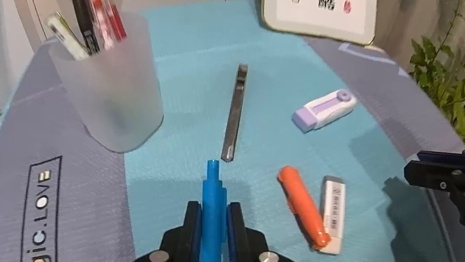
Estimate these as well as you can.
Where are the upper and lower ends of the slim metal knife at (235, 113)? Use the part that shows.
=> (243, 64) and (226, 162)
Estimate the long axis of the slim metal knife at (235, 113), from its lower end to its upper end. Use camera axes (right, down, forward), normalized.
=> (0.14, -0.76, 0.64)
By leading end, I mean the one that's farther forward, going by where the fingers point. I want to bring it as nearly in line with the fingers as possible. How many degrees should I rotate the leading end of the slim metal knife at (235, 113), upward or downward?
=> Turn it 39° down.
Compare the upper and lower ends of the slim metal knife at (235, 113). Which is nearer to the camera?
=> Lower.
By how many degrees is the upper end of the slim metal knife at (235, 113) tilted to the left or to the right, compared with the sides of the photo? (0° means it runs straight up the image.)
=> 10° right.
